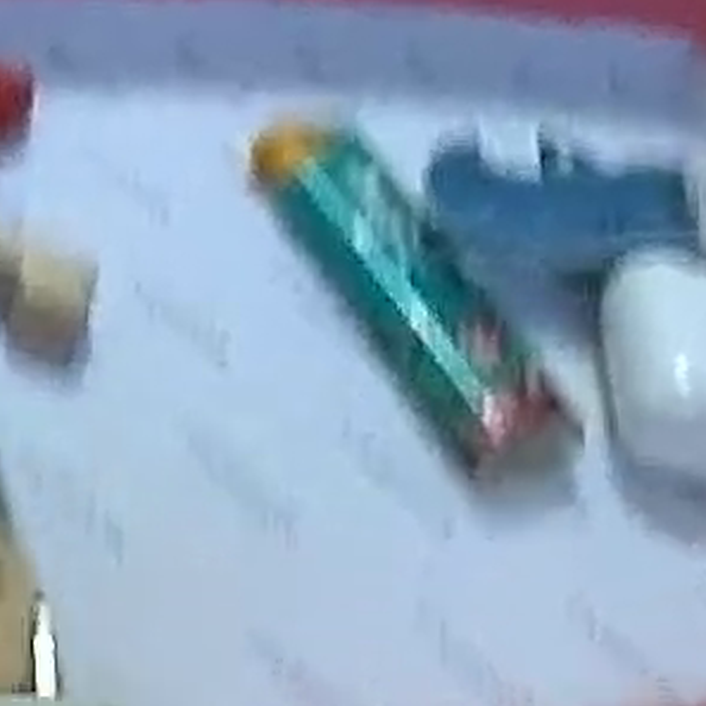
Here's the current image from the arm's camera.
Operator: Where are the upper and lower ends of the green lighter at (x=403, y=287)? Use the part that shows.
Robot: (x=278, y=119) and (x=522, y=458)
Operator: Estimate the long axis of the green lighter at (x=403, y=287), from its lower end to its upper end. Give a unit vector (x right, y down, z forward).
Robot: (-0.48, -0.71, 0.51)
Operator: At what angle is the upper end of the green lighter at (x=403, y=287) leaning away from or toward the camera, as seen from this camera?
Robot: 32 degrees away
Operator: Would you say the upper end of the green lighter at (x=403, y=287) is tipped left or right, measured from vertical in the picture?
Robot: left
